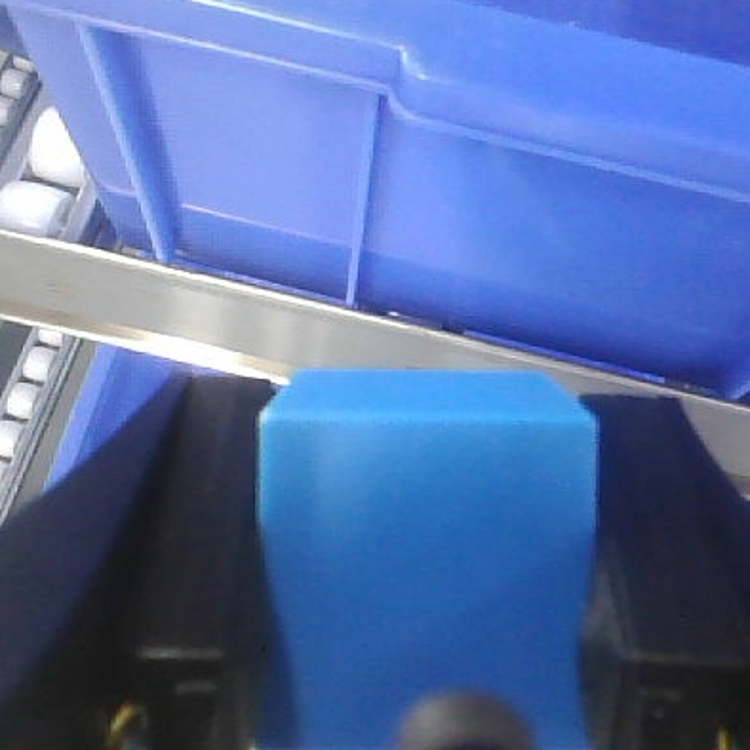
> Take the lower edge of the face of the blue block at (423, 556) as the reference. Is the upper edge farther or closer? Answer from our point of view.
closer
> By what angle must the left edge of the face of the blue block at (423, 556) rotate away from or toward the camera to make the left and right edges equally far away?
turn it away from the camera by 3 deg
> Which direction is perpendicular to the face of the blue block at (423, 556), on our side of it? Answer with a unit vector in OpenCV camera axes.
(0.00, 0.17, -0.99)
